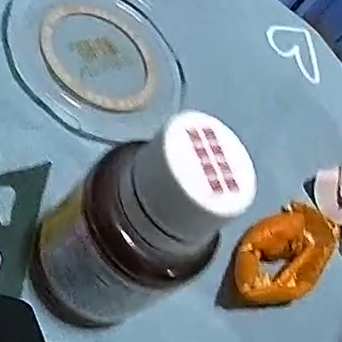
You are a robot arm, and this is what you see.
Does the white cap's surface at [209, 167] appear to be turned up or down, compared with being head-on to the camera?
up
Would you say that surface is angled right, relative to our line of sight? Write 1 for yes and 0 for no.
1
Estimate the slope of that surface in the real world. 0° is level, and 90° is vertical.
1°
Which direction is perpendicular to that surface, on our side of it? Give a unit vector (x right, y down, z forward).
[0.55, -0.45, -0.70]
